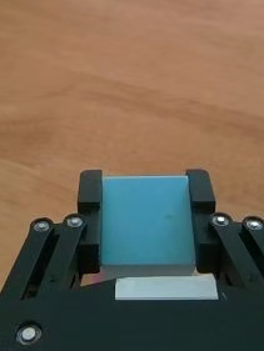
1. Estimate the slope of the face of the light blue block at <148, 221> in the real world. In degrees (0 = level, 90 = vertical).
3°
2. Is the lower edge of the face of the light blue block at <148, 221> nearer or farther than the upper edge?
nearer
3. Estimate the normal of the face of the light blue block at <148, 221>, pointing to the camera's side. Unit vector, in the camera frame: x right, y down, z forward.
x=-0.03, y=-0.53, z=-0.85
